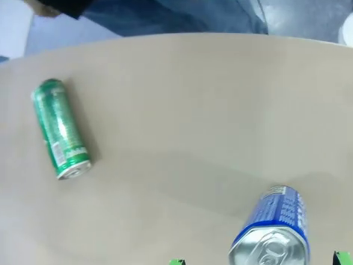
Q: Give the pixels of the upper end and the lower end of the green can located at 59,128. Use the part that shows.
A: 44,81 and 77,175
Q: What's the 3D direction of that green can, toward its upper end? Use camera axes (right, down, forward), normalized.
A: [-0.45, -0.87, 0.20]
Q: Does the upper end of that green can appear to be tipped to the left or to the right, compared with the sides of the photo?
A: left
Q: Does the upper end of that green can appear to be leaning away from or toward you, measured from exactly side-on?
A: away
